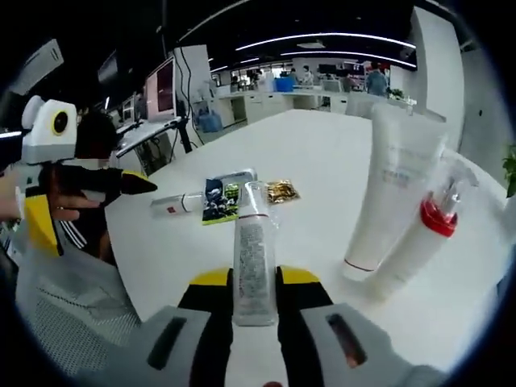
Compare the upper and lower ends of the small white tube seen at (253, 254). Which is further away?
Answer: the upper end
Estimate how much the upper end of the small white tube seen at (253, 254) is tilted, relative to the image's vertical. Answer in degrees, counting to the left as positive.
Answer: 1
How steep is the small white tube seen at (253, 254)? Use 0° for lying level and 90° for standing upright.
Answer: 7 deg
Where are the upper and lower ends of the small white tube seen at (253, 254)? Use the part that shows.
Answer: (251, 181) and (255, 326)
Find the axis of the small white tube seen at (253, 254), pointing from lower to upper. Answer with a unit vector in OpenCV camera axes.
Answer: (-0.04, -0.69, 0.72)
